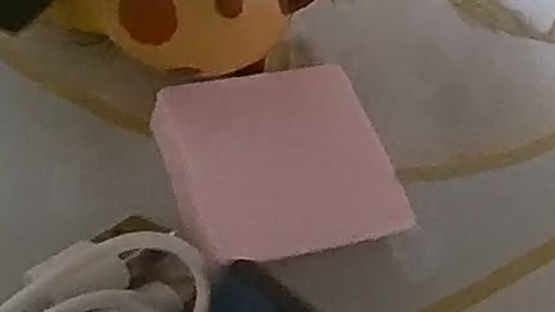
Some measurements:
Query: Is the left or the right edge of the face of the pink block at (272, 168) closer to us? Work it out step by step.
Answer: Normal (right, down, forward): (0.26, -0.53, -0.81)
Result: left
